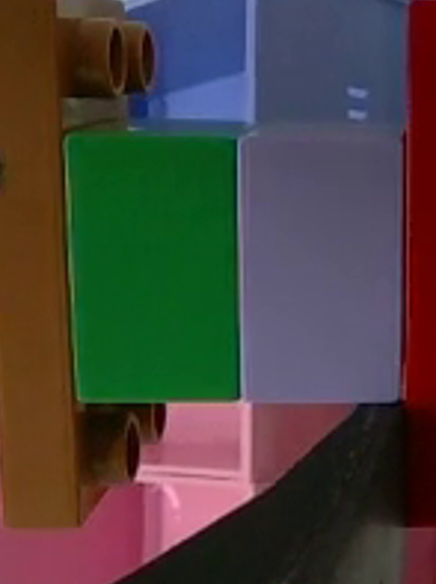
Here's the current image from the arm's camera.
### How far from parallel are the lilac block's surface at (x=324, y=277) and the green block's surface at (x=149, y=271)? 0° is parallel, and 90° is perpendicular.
1°.

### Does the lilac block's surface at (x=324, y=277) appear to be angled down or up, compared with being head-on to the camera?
Down.

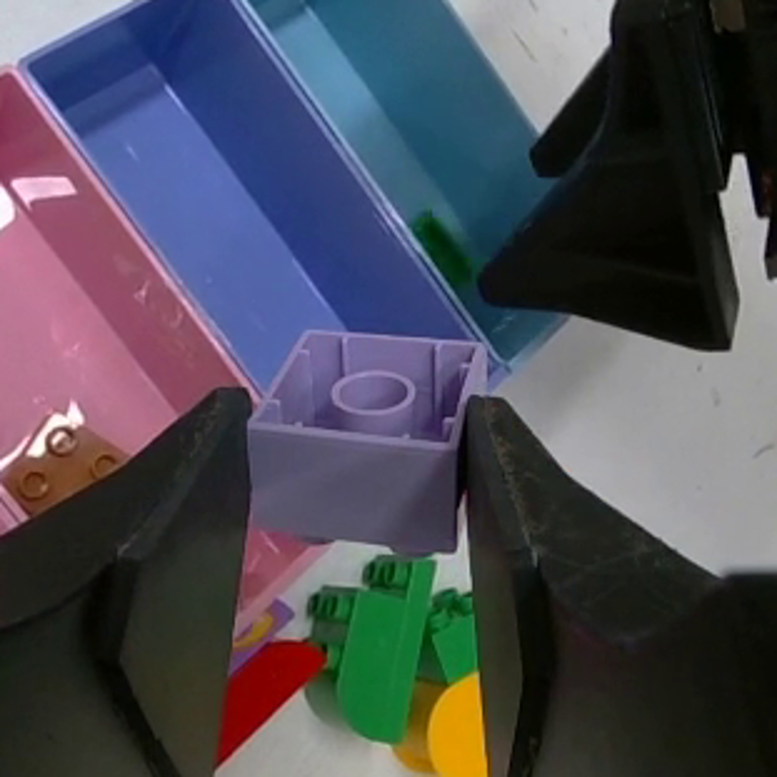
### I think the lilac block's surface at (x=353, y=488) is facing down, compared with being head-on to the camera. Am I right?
Yes.

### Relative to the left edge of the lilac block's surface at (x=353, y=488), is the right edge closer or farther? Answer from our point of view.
Closer.

